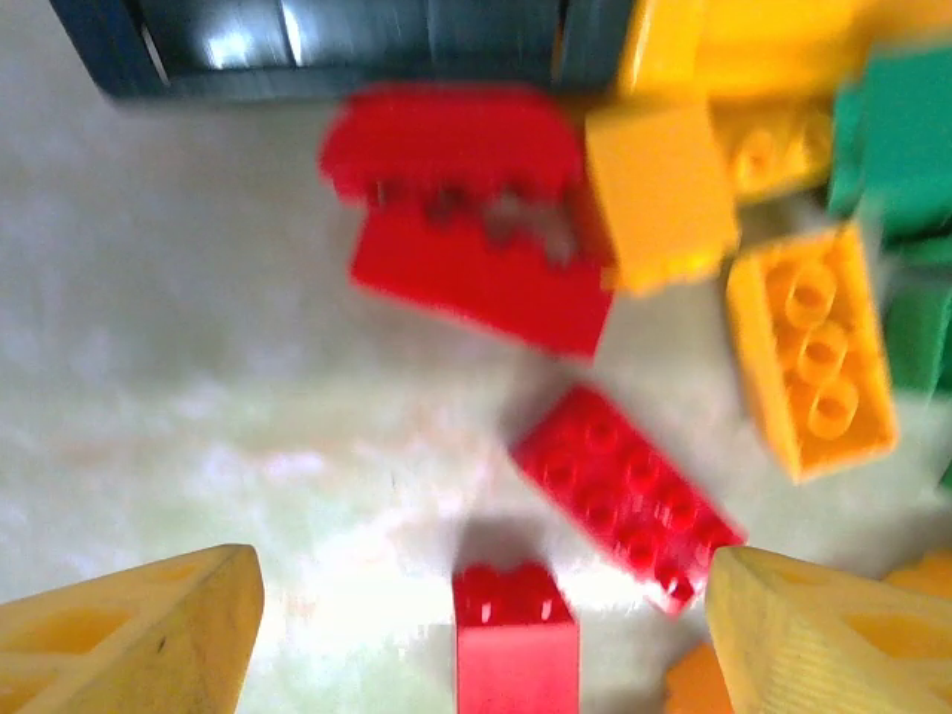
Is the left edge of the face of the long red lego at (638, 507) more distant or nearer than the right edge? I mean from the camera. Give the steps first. Normal (right, down, forward): [0.11, 0.05, -0.99]
Result: Nearer.
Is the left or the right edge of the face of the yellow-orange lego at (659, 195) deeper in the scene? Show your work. Normal (right, down, forward): [0.08, 0.07, -0.99]
Result: Right.
